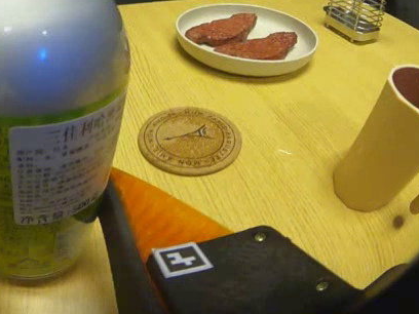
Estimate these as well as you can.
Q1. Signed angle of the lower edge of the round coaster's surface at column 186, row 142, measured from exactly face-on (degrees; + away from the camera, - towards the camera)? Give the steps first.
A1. Normal (right, down, forward): (0.22, -0.63, -0.74)
Result: -43

